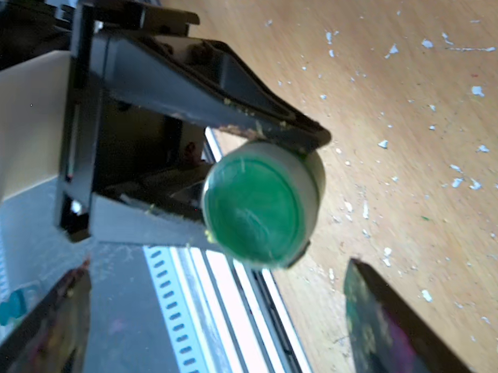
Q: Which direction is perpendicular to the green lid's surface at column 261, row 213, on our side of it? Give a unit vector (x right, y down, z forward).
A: (-0.25, 0.24, -0.94)
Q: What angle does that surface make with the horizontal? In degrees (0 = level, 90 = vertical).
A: 15 degrees.
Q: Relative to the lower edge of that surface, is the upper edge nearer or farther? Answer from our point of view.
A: Nearer.
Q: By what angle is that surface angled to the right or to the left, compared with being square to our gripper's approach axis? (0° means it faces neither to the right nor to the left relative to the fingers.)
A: Left by 23 degrees.
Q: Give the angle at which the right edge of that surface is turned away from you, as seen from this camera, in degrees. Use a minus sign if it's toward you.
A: -14
